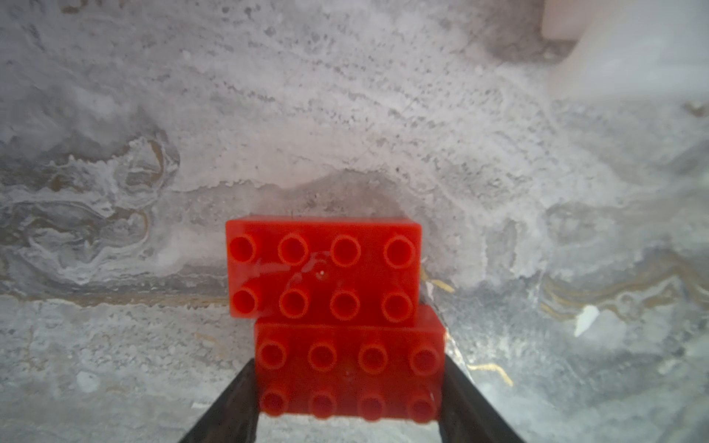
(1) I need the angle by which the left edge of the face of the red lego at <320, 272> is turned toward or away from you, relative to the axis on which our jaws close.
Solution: away from me by 5 degrees
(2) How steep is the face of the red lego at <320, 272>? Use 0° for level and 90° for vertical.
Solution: 1 degree
